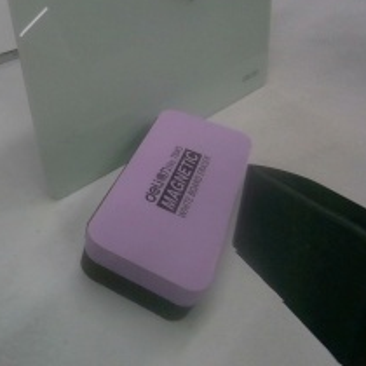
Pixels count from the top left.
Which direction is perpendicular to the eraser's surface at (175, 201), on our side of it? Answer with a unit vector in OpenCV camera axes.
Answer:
x=0.30, y=-0.68, z=-0.67
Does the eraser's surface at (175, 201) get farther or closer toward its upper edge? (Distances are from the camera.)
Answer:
Farther.
